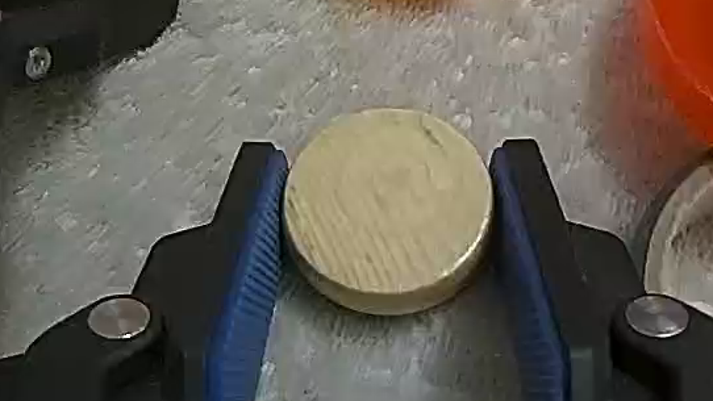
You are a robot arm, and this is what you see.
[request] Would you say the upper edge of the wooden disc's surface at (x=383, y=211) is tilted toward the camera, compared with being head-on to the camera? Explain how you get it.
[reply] Normal (right, down, forward): x=-0.08, y=-0.34, z=-0.94
Result: no
